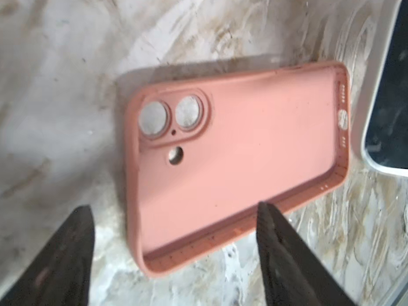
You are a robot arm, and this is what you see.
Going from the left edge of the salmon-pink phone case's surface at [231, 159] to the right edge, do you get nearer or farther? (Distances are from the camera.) Farther.
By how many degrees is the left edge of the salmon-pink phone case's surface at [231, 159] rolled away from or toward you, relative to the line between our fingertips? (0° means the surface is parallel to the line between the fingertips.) 29° toward.
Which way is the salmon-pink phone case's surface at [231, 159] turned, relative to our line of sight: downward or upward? Down.
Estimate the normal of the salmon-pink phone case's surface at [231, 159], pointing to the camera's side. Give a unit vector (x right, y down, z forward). x=0.56, y=0.29, z=-0.78
